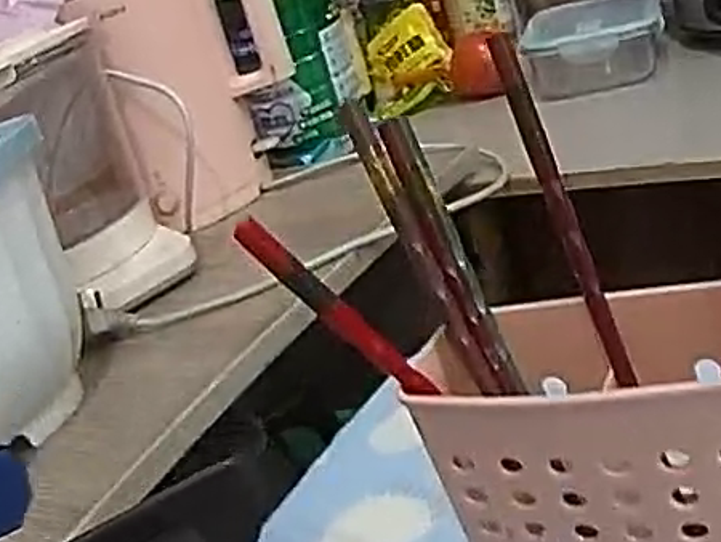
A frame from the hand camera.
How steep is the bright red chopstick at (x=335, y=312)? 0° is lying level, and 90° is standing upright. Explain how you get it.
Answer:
Ends: right (x=436, y=400); left (x=237, y=223)
Axis, left to right (right, down, forward): [0.71, 0.64, 0.31]
Up: [-0.34, -0.88, -0.34]
Result: 65 deg
